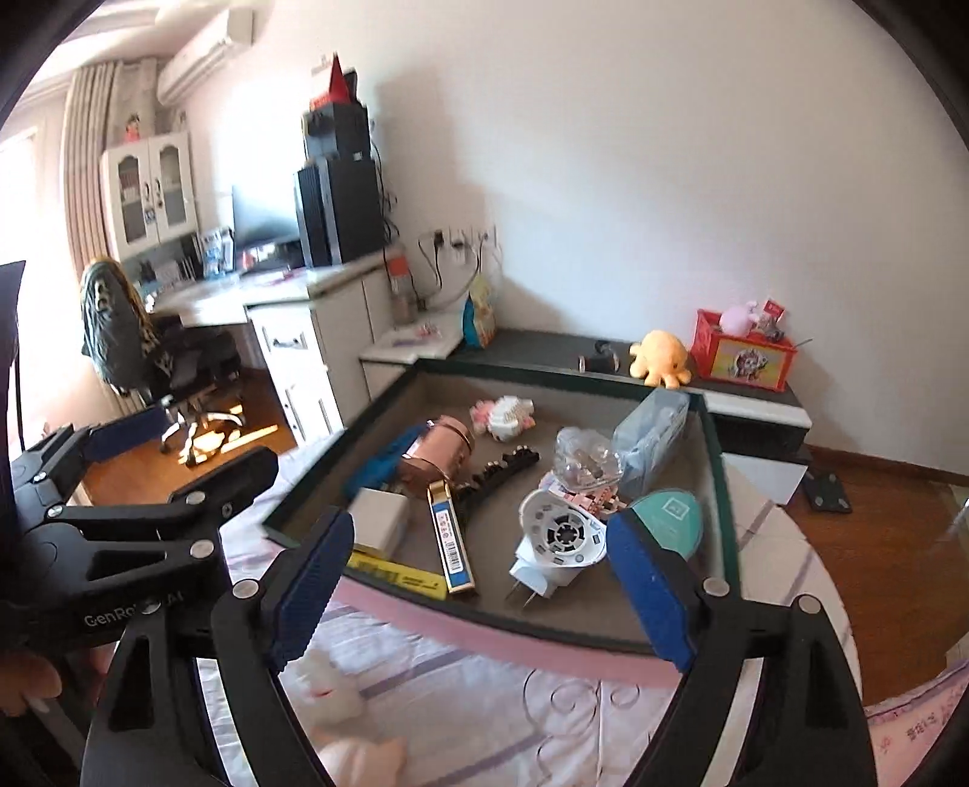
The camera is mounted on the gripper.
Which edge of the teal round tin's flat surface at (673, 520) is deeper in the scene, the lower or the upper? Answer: The upper edge.
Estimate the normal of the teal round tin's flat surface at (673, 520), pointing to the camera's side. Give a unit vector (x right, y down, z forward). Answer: x=-0.04, y=-0.86, z=-0.51
